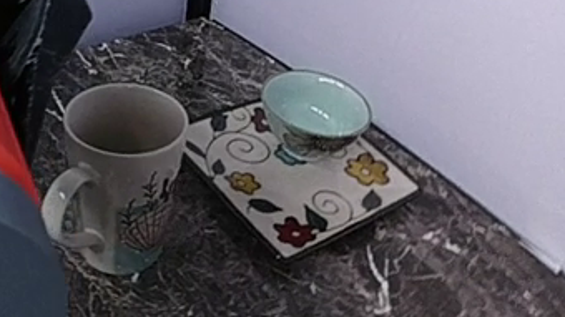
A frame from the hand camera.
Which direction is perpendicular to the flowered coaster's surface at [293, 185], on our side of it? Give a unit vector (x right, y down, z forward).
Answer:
(0.21, -0.78, -0.59)
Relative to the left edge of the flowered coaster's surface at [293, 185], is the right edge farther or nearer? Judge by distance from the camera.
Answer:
farther
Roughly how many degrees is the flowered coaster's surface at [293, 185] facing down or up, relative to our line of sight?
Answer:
up by 50°
